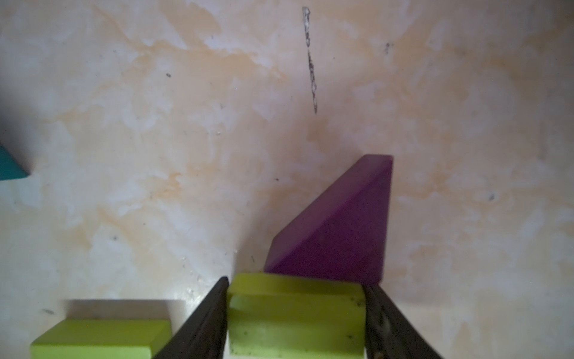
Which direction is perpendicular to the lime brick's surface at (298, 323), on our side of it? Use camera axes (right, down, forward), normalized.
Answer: (-0.04, 0.10, -0.99)
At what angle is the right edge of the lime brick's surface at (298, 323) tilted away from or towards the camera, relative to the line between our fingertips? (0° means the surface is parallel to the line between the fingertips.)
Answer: towards by 2°
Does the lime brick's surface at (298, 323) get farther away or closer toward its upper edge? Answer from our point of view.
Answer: closer
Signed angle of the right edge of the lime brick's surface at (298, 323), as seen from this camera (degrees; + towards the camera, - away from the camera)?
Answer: 0
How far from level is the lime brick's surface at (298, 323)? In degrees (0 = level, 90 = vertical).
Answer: 1°
